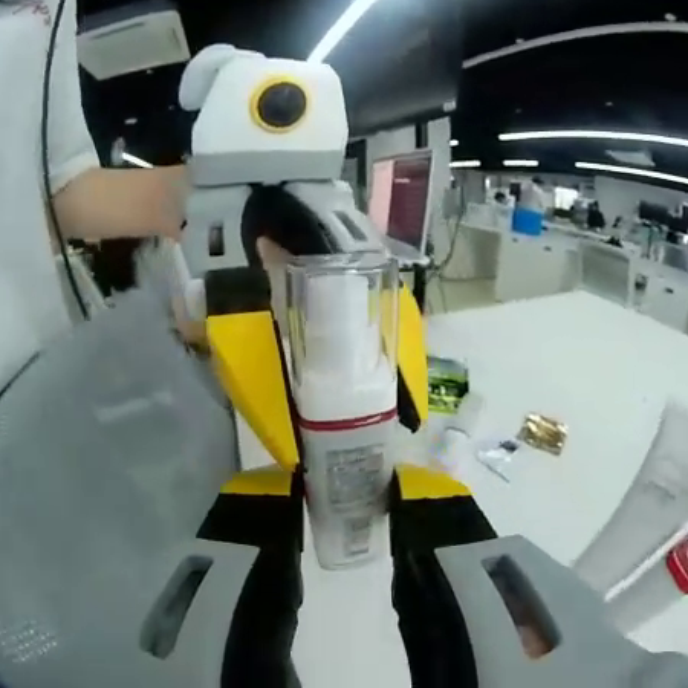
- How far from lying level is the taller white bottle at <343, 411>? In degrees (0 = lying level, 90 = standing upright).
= 77 degrees
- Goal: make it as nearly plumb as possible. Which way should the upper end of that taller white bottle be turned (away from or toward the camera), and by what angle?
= turn it toward the camera by 13 degrees
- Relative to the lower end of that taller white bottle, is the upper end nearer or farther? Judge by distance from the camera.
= nearer
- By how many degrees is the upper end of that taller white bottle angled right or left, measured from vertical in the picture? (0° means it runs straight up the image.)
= left by 1 degree
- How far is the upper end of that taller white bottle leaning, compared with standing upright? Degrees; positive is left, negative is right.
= 1
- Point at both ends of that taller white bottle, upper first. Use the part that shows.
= <341, 253> and <347, 567>
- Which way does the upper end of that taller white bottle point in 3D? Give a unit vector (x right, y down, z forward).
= (-0.01, -0.97, -0.24)
